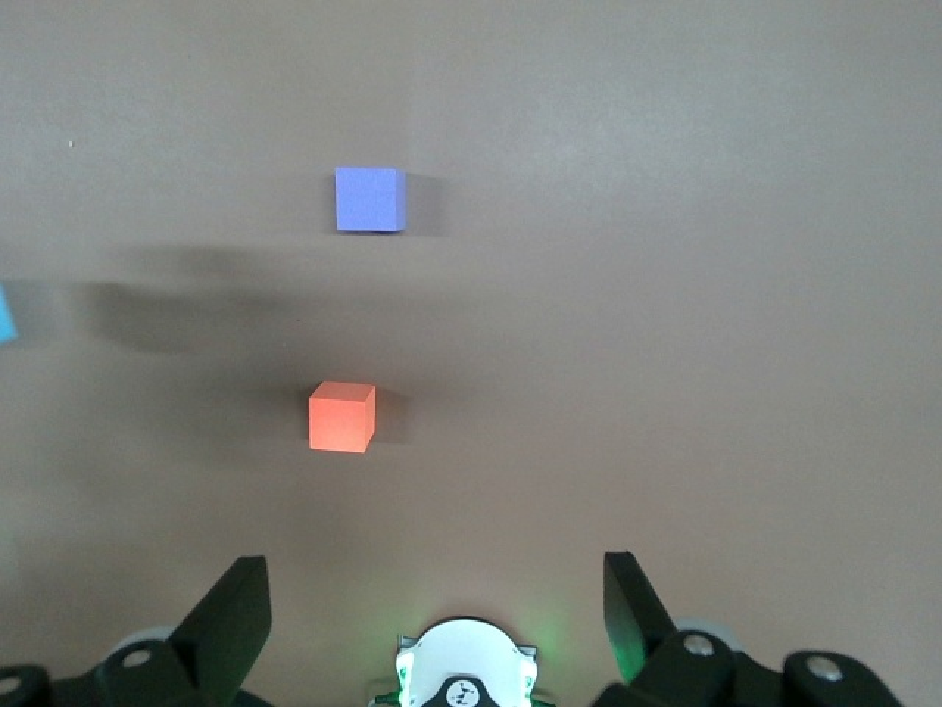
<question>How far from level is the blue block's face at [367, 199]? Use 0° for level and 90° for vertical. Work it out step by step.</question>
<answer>Normal (right, down, forward): x=-0.06, y=0.29, z=-0.96
Up: x=-0.06, y=0.26, z=-0.96
Result: 2°</answer>
